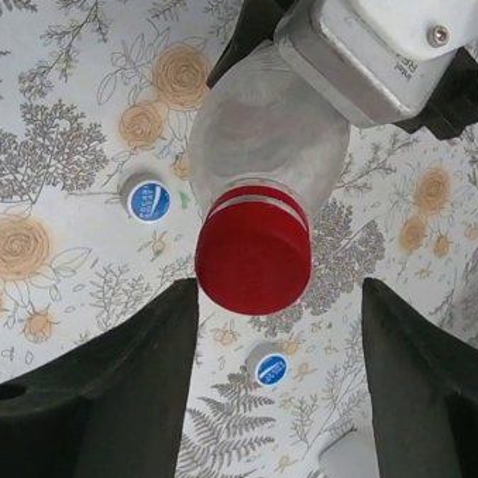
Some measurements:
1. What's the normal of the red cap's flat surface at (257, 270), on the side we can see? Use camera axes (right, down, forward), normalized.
[0.02, 0.45, -0.89]
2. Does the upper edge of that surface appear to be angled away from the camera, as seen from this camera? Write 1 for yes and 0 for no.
0
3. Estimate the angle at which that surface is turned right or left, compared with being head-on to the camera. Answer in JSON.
{"direction": "right", "degrees": 3}
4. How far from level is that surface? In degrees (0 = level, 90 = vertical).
23 degrees
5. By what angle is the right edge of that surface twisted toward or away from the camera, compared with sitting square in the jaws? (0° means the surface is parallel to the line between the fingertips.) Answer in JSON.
{"direction": "away", "degrees": 6}
